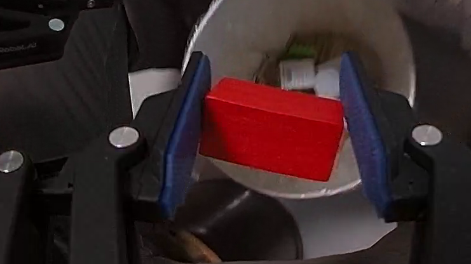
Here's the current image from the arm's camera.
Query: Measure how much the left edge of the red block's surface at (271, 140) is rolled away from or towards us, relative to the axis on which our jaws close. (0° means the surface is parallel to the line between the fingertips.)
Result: 6° away from us
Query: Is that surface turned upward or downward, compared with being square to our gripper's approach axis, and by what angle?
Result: 8° upward
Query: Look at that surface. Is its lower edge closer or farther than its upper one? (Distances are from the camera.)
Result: farther
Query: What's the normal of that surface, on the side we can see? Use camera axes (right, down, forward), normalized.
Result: (-0.19, 0.50, -0.84)
